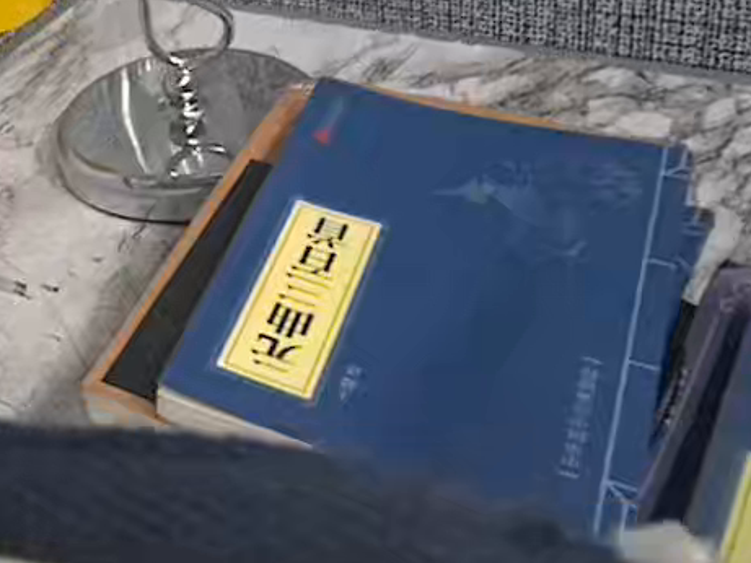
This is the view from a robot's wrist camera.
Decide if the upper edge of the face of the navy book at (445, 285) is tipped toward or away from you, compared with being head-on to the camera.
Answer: Away.
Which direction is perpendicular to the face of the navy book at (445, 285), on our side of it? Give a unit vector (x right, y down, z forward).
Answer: (0.13, -0.73, -0.67)
